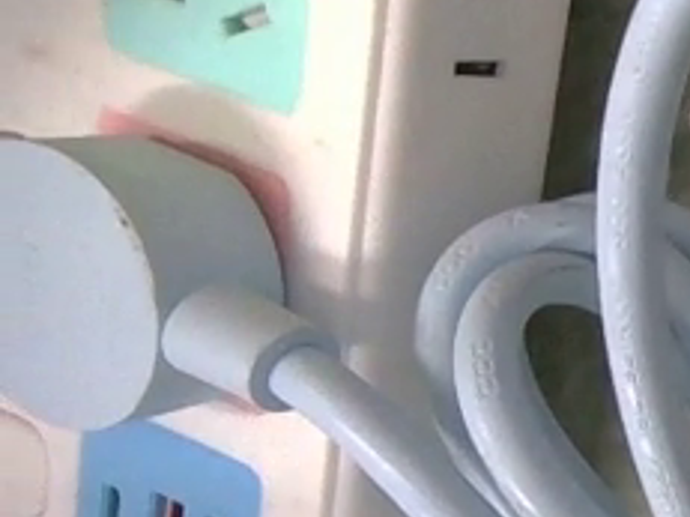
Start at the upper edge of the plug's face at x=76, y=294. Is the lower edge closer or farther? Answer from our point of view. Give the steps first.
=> Normal (right, down, forward): (-0.77, 0.14, -0.63)
Result: Farther.
